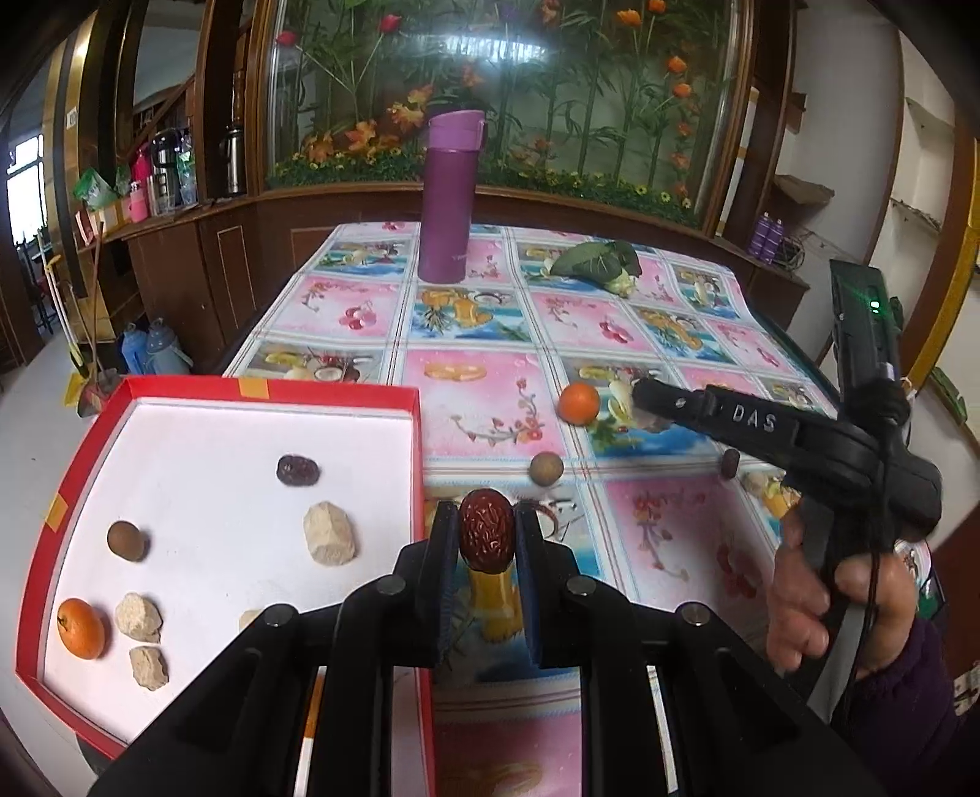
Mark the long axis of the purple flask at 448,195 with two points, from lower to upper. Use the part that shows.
438,283 and 460,108

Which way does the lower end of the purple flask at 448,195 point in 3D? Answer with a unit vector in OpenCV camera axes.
x=-0.15, y=0.74, z=0.66

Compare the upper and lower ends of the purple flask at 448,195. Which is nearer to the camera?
Upper.

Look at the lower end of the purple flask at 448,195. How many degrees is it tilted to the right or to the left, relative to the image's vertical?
Left by 7 degrees.

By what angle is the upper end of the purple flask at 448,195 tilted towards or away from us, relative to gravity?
Towards by 1 degree.

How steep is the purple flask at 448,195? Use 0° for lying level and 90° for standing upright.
88 degrees.

